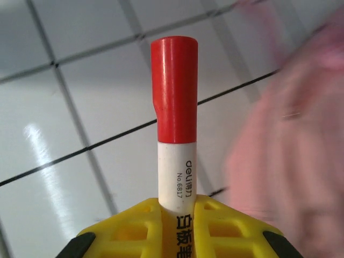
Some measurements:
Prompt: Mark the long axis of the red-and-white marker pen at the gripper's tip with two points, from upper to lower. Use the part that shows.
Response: (174, 36) and (178, 257)

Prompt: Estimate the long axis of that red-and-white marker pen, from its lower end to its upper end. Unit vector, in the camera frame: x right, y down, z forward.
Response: x=-0.02, y=-1.00, z=-0.08

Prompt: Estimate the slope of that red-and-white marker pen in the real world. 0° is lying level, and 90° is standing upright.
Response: 14 degrees

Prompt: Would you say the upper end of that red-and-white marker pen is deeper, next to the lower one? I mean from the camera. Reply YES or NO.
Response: NO

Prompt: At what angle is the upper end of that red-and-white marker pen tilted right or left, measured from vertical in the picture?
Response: left by 1 degree

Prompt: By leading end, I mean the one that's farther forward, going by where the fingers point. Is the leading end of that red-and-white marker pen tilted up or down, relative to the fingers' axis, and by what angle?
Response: up by 69 degrees

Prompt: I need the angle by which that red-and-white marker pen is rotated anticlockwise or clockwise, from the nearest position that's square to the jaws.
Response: 0 degrees

